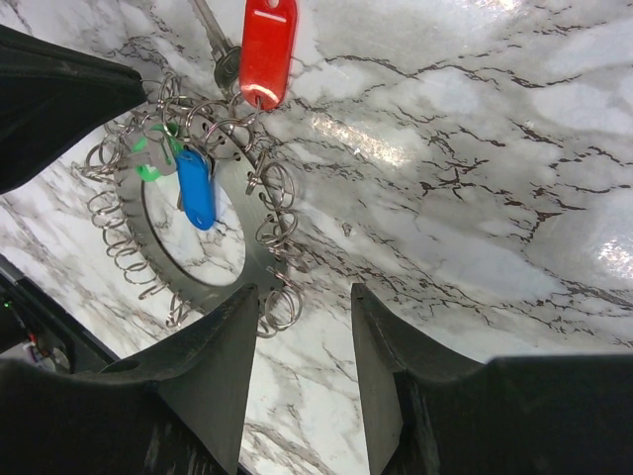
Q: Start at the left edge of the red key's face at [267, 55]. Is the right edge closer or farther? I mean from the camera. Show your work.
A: Normal (right, down, forward): x=-0.39, y=0.43, z=-0.81
Result: Closer.
